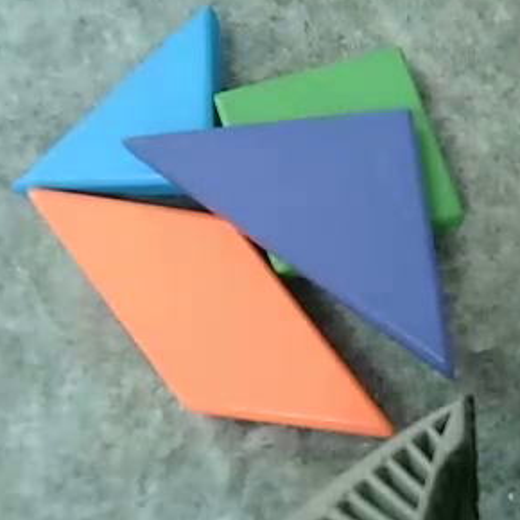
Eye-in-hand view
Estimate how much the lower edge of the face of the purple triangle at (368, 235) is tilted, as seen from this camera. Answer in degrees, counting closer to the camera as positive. 18
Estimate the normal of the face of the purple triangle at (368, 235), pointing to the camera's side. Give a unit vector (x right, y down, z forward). x=-0.24, y=-0.28, z=-0.93
